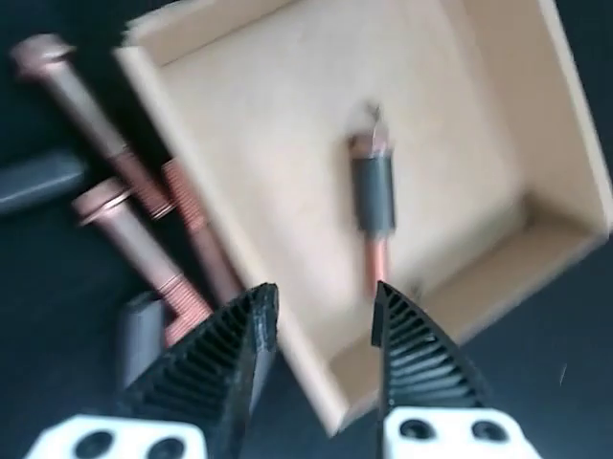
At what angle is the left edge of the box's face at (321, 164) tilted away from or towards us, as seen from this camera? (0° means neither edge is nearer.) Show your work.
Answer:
Normal (right, down, forward): x=0.32, y=0.12, z=-0.94
Result: 21 degrees towards
